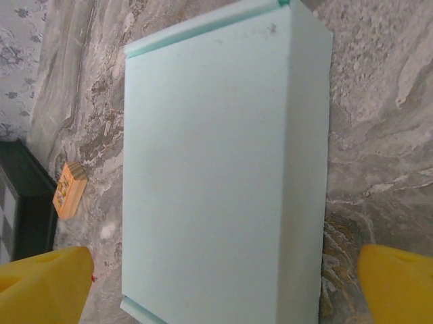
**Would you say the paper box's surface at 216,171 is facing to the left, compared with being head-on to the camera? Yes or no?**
Yes.

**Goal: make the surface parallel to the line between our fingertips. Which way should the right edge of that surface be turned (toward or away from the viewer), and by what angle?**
Turn it away from the viewer by 37°.

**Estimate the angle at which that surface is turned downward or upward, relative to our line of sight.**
Downward by 4°.

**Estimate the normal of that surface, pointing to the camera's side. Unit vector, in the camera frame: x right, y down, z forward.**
x=-0.63, y=0.02, z=-0.78

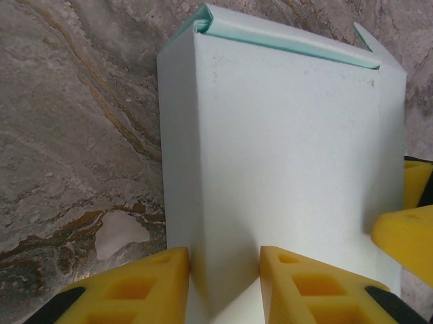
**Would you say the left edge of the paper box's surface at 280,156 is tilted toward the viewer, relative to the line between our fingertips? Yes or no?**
Yes.

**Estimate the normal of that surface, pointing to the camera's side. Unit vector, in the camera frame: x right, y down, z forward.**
x=0.52, y=0.04, z=-0.85

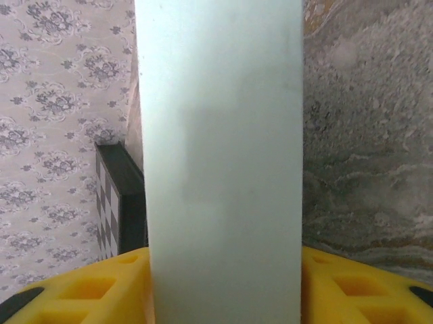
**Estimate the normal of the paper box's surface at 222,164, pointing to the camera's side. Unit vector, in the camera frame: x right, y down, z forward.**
x=-0.05, y=0.12, z=-0.99

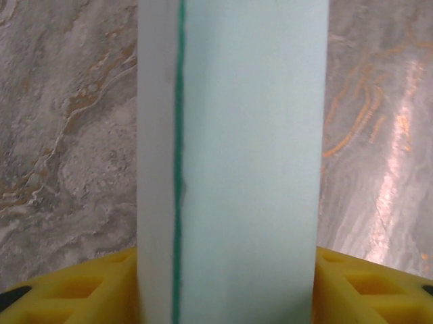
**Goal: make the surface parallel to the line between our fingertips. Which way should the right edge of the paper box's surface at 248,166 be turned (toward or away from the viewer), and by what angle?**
Turn it toward the viewer by 11°.

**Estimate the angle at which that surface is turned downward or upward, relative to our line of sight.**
Downward by 3°.

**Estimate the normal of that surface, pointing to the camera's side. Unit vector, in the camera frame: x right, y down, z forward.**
x=0.17, y=0.04, z=-0.98

